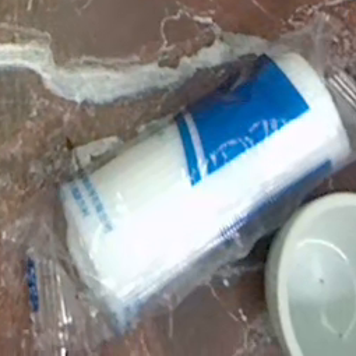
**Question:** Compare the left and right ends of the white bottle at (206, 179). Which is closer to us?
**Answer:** Left.

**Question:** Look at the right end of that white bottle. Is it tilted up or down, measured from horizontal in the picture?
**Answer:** Up.

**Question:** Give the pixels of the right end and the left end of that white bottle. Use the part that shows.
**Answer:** (329, 86) and (78, 276)

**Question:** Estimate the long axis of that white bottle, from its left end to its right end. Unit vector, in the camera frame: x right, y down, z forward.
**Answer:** x=0.84, y=-0.52, z=0.17

